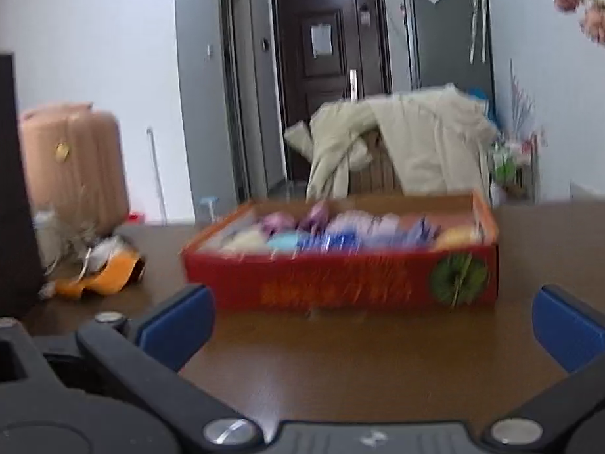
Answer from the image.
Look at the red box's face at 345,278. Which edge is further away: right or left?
The left edge.
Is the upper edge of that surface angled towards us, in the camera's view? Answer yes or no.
Yes.
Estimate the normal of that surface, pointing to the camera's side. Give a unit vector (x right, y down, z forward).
x=-0.24, y=0.32, z=-0.91
